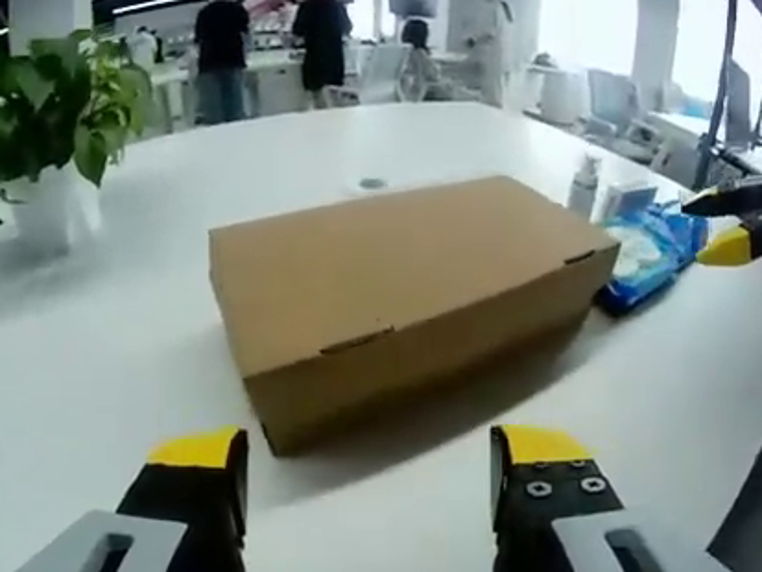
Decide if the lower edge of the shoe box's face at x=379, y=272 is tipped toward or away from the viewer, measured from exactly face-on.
Toward.
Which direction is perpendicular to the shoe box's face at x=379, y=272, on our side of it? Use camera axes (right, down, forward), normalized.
[0.01, -0.78, -0.62]
